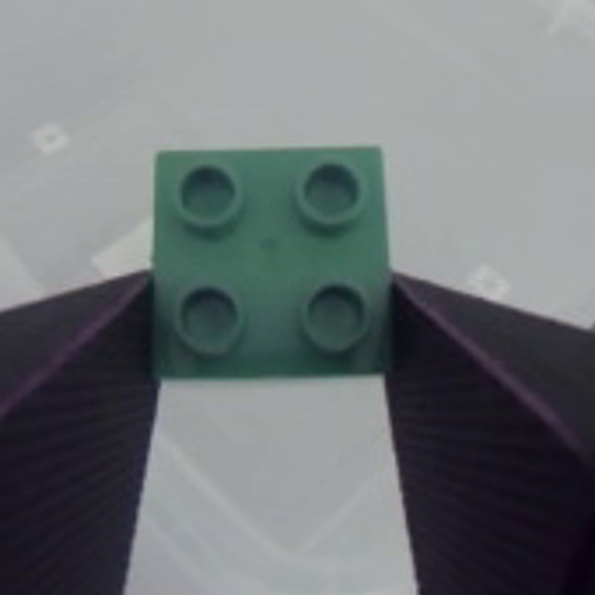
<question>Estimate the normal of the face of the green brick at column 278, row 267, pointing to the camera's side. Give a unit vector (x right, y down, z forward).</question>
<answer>(0.01, -0.10, -0.99)</answer>
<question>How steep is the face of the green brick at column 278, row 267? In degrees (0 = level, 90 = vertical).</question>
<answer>23°</answer>
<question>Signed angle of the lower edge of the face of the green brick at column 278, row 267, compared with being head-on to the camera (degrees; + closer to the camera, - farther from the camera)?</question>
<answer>8</answer>
